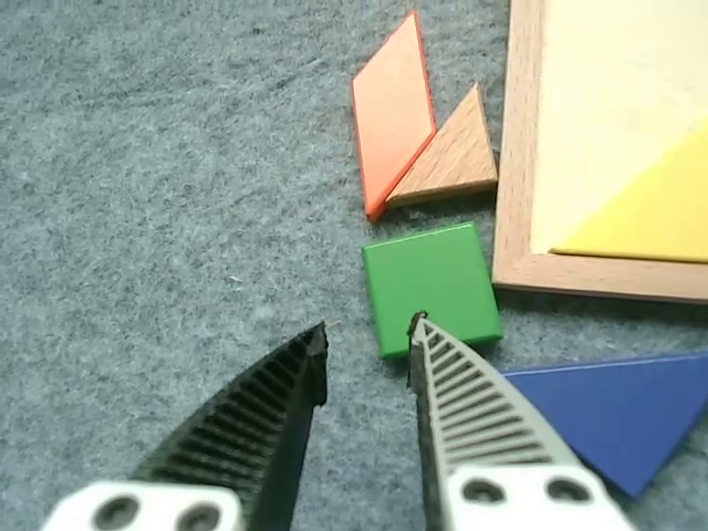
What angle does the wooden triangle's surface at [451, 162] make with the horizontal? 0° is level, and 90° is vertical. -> 1°
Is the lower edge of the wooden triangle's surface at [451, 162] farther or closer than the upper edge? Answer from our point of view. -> closer
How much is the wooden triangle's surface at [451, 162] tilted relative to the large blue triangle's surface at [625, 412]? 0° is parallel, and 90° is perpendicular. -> 1°
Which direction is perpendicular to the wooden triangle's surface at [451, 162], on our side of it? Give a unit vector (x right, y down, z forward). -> (-0.21, -0.24, -0.95)
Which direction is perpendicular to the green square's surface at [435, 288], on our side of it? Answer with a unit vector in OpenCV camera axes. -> (-0.21, -0.24, -0.95)
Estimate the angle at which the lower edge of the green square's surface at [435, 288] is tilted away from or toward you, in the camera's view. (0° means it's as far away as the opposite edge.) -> 11° toward
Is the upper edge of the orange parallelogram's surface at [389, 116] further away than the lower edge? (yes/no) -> yes
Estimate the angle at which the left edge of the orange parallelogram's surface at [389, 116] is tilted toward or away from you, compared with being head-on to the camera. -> 12° away
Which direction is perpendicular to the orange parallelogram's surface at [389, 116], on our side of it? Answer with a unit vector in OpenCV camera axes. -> (-0.25, -0.24, -0.94)
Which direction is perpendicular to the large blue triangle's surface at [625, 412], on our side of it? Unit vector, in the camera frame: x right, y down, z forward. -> (-0.22, -0.24, -0.94)
